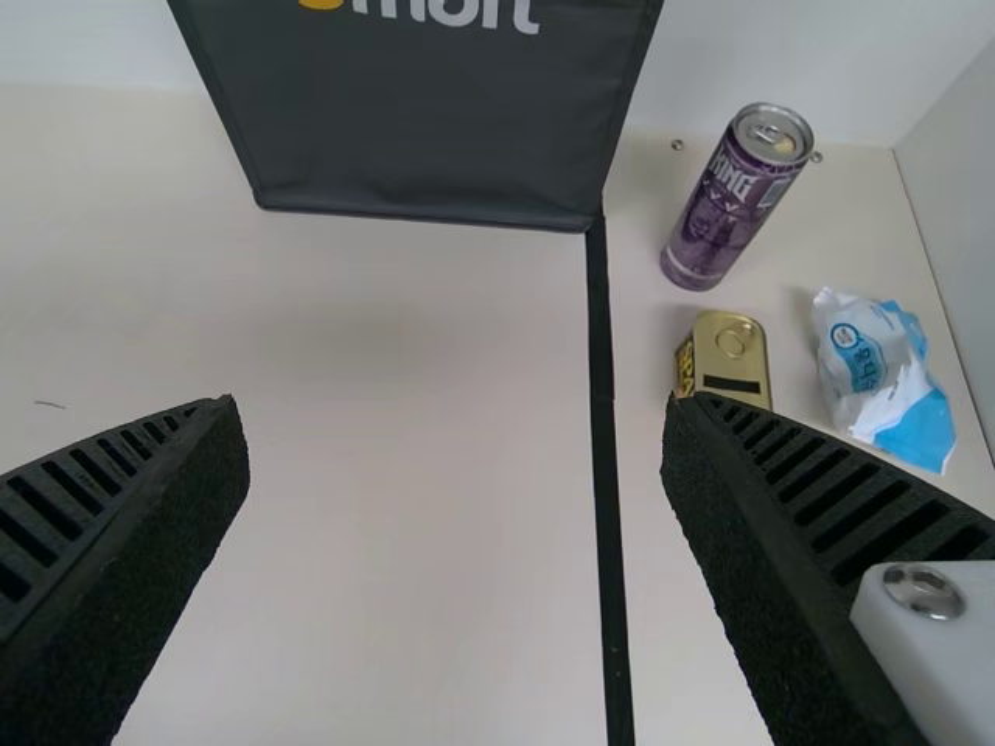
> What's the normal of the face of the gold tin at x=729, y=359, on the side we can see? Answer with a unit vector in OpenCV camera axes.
(0.07, -0.39, -0.92)
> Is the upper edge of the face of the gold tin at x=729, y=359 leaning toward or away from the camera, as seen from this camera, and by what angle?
26 degrees away from the camera
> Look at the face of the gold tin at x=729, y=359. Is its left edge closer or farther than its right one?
closer
